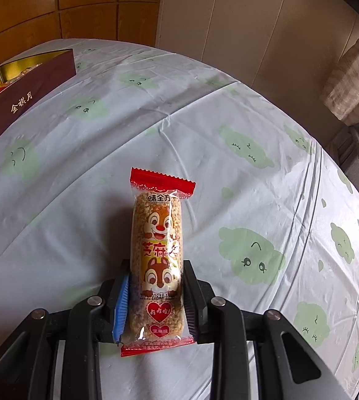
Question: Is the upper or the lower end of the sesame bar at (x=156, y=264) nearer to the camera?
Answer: lower

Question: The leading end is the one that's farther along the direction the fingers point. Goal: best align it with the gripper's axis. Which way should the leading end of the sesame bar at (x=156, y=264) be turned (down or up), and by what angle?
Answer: turn it 54 degrees down

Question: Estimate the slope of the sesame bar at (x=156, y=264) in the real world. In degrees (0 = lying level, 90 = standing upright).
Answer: 4 degrees

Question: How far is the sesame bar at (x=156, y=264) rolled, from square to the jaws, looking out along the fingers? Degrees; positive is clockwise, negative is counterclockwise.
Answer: 2

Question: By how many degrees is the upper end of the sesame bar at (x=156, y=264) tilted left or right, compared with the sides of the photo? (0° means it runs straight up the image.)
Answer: 2 degrees right

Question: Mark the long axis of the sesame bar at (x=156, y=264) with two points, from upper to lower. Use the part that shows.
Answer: (x=159, y=169) and (x=153, y=359)

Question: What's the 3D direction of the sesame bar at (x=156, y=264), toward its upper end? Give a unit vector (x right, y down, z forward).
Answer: (-0.02, -0.90, 0.44)

